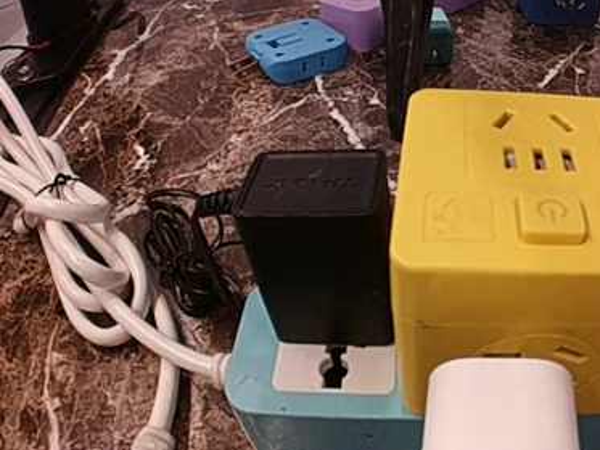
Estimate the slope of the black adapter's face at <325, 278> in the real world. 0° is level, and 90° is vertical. 88 degrees
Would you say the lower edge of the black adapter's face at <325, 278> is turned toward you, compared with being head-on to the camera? nope
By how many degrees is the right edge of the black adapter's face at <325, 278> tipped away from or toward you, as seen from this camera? 12 degrees toward me
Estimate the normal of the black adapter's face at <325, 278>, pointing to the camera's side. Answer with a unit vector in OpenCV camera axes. [-0.19, 0.64, -0.74]
